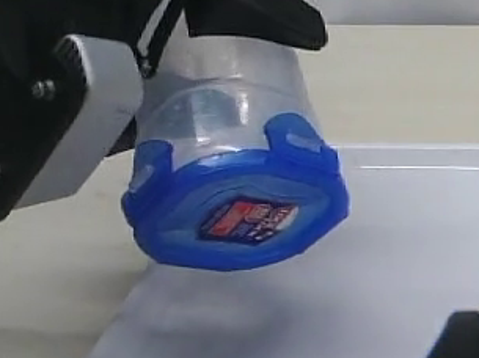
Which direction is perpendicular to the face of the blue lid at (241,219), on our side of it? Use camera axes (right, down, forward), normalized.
(0.21, 0.75, -0.63)
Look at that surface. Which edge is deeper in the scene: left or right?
the right edge
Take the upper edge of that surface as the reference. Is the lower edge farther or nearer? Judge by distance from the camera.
farther
